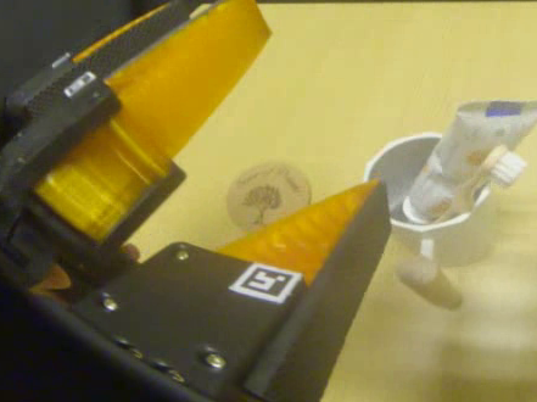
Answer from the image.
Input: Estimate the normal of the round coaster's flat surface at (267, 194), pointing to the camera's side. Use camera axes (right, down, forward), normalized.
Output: [-0.45, -0.45, -0.77]
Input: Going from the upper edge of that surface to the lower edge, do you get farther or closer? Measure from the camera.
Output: Closer.
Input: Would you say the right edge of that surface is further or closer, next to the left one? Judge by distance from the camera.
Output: Closer.
